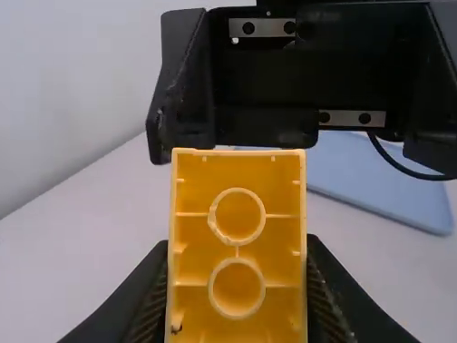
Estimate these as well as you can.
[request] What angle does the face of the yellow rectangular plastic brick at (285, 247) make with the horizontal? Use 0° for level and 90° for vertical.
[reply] 53 deg
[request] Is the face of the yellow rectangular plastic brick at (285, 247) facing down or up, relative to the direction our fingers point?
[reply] Up
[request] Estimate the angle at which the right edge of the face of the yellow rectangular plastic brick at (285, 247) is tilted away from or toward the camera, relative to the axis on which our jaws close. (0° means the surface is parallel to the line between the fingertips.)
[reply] 0 deg
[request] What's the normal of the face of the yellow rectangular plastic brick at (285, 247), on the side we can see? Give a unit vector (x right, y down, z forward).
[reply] (-0.03, -0.07, -1.00)
